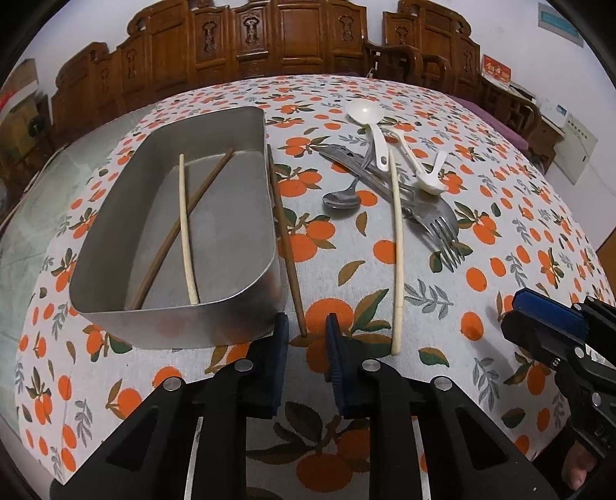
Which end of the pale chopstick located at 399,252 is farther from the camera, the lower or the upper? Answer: the upper end
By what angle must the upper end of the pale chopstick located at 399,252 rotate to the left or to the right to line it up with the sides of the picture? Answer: turn it to the right by 1°
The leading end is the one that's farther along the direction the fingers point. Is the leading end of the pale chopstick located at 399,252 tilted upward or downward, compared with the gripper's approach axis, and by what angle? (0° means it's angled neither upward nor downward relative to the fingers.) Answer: upward by 46°
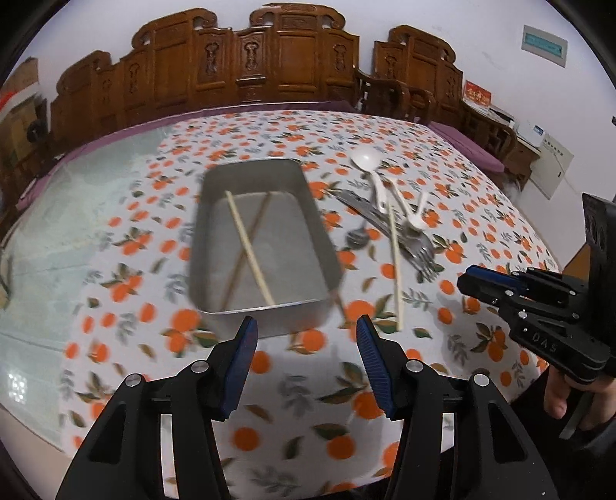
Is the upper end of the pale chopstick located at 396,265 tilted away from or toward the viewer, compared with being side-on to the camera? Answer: away from the viewer
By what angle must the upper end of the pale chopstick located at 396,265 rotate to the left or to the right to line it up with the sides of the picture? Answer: turn it to the right by 5°
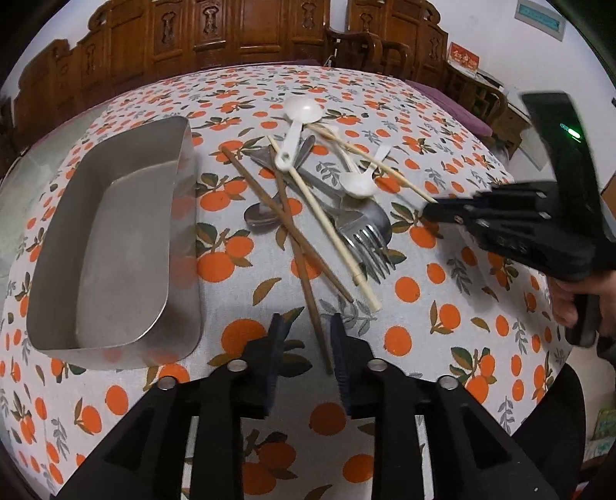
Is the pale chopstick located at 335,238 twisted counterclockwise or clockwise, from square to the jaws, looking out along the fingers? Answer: counterclockwise
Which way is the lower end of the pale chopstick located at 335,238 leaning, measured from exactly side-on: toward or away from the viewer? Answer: toward the viewer
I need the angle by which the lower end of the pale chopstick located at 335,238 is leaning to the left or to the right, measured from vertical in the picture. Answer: to the right by 32°
